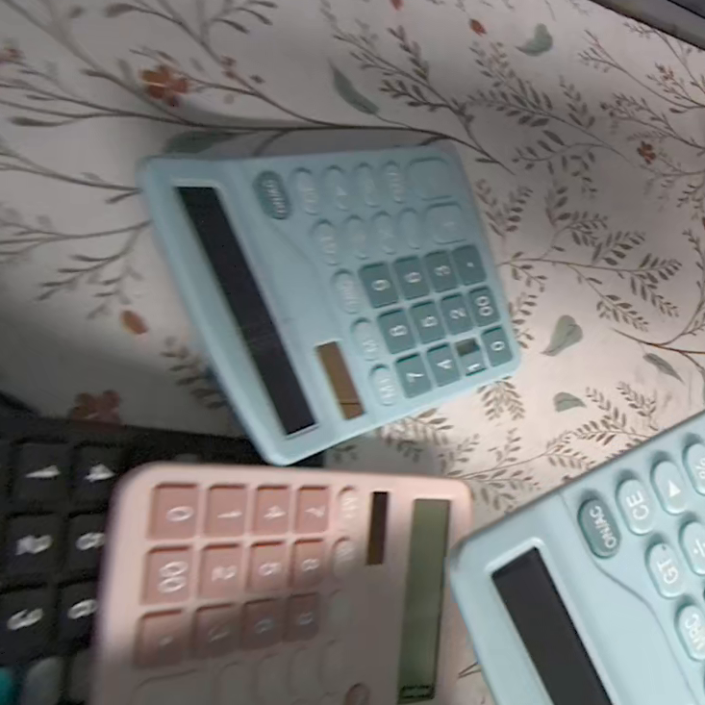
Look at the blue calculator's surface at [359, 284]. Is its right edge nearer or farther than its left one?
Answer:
farther
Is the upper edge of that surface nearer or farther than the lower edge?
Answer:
farther
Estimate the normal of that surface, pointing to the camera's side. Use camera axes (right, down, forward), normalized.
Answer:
(0.37, -0.13, -0.92)
